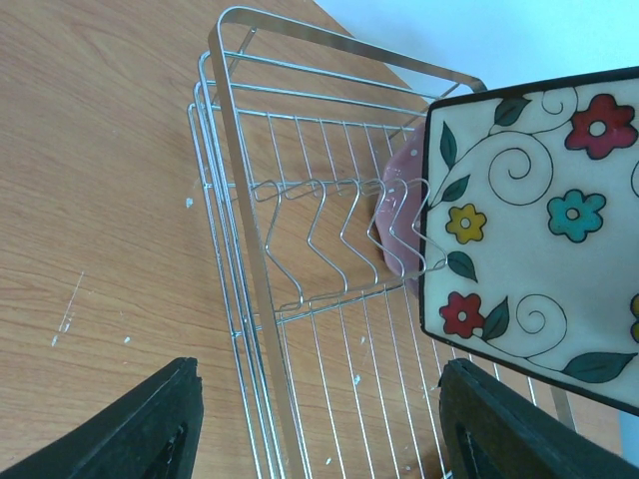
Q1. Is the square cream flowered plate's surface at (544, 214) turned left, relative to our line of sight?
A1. Yes.

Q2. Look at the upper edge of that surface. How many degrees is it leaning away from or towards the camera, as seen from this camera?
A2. 5° towards.

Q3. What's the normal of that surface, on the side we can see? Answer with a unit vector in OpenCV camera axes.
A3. [-0.74, 0.13, -0.65]

